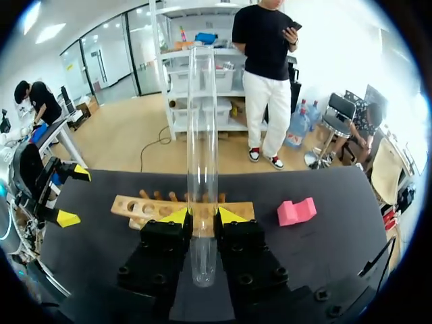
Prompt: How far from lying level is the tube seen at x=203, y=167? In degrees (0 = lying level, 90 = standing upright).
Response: 41°

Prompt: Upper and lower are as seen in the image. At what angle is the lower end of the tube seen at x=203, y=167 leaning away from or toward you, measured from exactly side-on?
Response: 0°

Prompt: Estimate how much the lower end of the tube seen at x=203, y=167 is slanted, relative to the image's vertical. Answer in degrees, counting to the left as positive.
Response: -1

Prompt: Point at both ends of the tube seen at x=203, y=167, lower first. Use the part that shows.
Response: x=205, y=287 and x=202, y=46

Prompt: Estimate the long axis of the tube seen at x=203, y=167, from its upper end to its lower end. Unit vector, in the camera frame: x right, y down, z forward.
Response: x=0.02, y=1.00, z=-0.04

